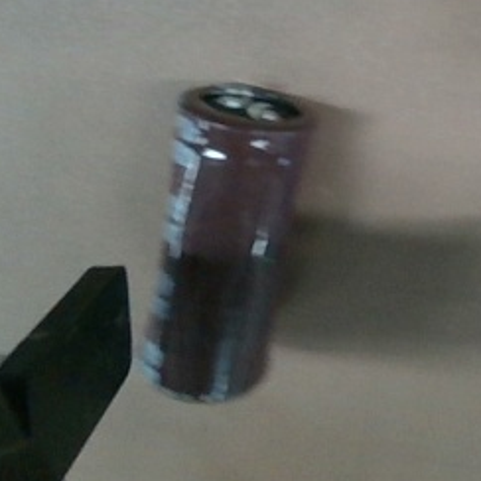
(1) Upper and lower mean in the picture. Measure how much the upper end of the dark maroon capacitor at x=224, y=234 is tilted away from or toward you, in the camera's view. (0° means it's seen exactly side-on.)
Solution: toward by 24 deg
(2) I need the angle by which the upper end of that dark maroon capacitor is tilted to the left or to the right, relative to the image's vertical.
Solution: right by 9 deg
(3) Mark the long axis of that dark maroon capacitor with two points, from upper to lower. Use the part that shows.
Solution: x=249, y=85 and x=197, y=400
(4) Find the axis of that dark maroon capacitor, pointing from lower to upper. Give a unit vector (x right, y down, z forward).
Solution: (0.13, -0.91, -0.39)
